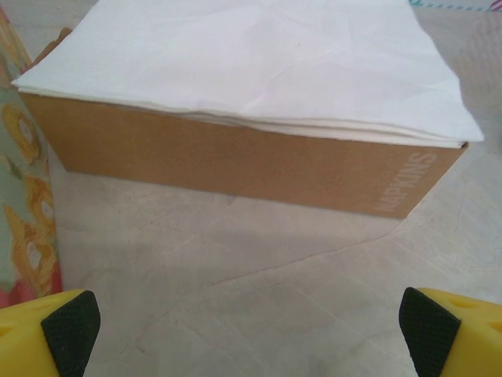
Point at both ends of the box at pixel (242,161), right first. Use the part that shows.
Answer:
(458,195) and (17,128)
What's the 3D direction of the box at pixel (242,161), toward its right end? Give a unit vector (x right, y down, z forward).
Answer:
(0.99, 0.15, 0.02)
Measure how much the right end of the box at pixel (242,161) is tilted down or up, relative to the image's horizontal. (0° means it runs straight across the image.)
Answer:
down by 9 degrees
